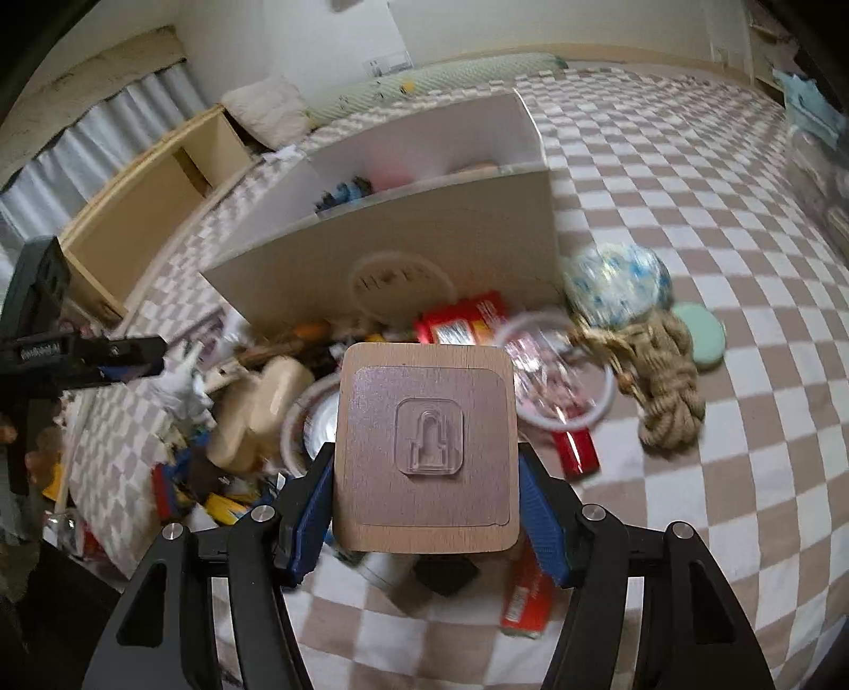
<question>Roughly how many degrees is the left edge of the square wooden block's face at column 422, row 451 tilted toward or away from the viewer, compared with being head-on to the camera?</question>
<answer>1° away.</answer>
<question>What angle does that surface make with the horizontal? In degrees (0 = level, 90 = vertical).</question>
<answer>18°.</answer>
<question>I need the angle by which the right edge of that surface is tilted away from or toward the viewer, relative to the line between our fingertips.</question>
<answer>0°.</answer>
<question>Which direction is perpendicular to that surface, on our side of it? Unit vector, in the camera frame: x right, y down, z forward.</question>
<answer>[-0.01, -0.44, -0.90]</answer>
